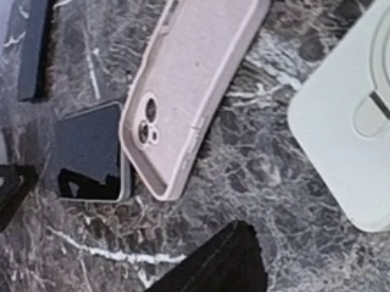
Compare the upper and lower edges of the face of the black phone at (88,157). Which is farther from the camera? Upper.
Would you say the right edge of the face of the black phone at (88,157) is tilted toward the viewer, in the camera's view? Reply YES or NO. YES
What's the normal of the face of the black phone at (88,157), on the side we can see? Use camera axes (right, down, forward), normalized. [-0.82, -0.07, -0.57]
